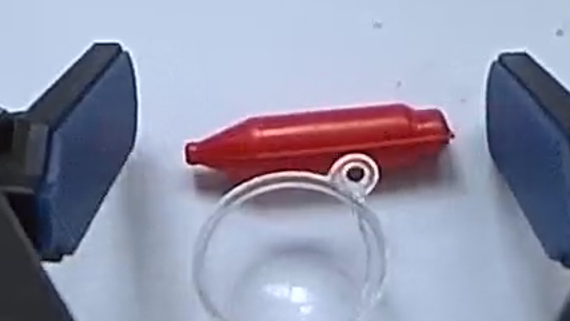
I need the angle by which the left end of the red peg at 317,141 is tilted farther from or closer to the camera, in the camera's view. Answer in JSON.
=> {"direction": "farther", "degrees": 2}
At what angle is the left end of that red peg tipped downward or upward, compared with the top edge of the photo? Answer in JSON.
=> {"direction": "down", "degrees": 6}
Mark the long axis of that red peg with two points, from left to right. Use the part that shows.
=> 184,154 and 449,124
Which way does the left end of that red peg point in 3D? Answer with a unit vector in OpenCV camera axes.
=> [-0.99, 0.11, 0.07]
